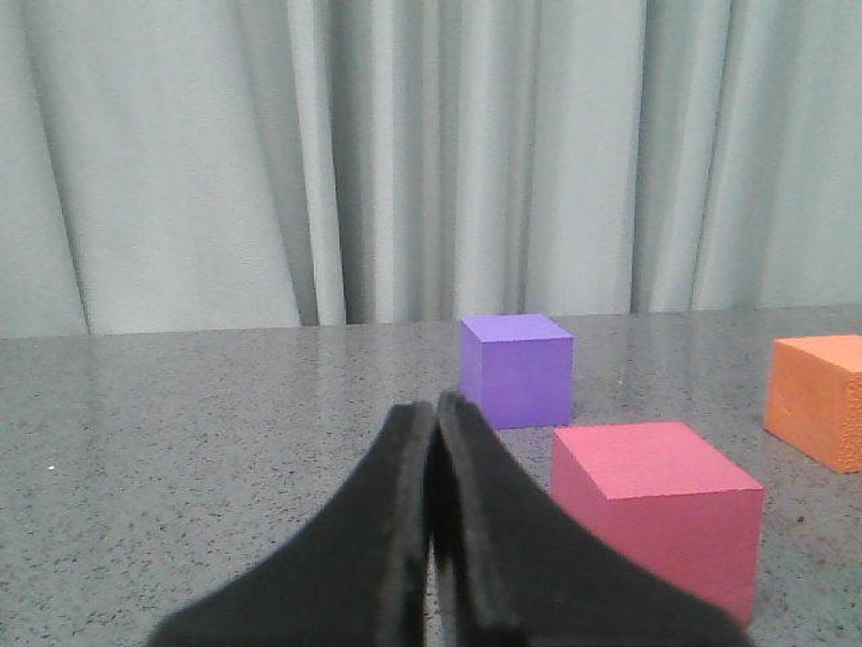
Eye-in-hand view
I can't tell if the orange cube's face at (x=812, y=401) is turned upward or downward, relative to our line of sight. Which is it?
down
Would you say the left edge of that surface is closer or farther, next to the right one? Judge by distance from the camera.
farther
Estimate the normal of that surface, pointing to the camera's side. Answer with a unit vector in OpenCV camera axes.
x=-0.98, y=0.07, z=-0.18
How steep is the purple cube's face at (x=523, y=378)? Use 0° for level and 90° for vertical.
89 degrees
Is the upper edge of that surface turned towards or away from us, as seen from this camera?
towards
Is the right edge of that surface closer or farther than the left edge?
farther
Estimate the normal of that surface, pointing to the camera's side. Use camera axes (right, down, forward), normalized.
x=0.18, y=0.28, z=-0.94
